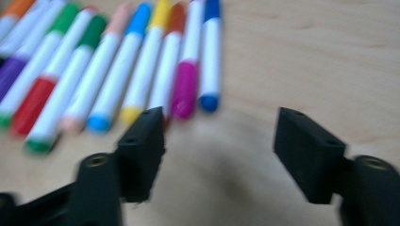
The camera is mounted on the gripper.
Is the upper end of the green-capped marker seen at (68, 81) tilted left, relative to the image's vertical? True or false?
false
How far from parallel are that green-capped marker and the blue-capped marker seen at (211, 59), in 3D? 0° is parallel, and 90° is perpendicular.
2°
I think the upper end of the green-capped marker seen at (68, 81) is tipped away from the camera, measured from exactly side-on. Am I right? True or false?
true
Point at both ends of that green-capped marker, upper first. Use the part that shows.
(102, 16) and (31, 152)
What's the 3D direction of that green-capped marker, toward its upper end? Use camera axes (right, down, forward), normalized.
[0.10, -0.87, 0.49]
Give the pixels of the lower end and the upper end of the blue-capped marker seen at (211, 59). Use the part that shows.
(209, 111) and (213, 0)
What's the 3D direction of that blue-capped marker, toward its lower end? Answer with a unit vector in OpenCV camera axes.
[-0.06, 0.88, -0.48]
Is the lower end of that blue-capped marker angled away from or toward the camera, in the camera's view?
toward the camera
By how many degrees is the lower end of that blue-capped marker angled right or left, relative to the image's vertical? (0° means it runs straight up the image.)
2° left
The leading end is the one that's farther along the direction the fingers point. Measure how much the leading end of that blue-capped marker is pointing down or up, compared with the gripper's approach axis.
44° up
